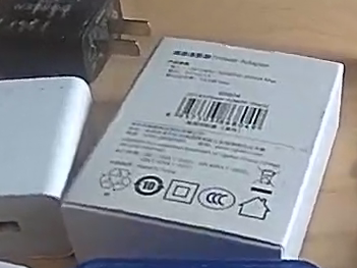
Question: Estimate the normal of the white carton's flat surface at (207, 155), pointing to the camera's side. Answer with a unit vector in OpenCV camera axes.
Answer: [-0.09, -0.75, -0.65]

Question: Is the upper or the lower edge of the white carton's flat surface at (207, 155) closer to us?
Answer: lower

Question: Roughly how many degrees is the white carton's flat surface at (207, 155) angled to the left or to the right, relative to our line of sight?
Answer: 5° left

